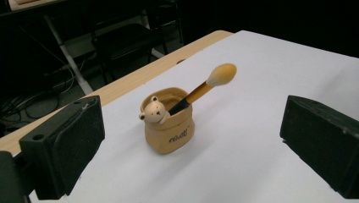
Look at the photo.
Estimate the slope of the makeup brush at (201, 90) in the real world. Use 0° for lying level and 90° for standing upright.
50°
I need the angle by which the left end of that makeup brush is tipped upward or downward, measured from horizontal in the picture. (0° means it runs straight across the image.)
37° downward
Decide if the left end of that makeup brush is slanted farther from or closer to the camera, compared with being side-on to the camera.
farther from the camera
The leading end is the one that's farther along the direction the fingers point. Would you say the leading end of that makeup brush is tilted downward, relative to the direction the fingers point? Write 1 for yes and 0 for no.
1
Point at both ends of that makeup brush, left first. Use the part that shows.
(169, 113) and (234, 65)
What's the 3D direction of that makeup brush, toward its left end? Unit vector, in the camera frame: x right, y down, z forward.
(-0.49, 0.39, 0.78)
